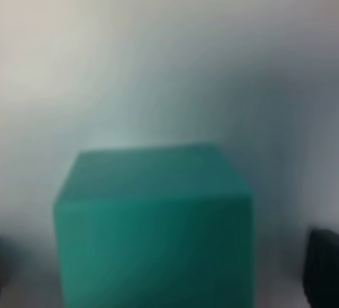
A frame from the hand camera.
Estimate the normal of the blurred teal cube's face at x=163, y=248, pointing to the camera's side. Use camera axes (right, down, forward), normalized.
x=0.15, y=0.18, z=-0.97
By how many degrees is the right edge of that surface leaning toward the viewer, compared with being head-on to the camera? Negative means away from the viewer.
-8
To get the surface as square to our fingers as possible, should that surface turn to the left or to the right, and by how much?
turn it 3° to the left
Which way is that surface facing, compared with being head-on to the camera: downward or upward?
downward
